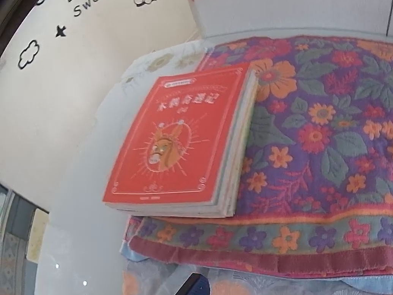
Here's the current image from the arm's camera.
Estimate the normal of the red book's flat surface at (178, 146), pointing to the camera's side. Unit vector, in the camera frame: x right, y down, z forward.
x=-0.42, y=-0.59, z=-0.69
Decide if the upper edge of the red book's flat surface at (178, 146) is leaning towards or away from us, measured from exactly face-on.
Away from us
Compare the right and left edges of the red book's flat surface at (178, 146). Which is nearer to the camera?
The right edge
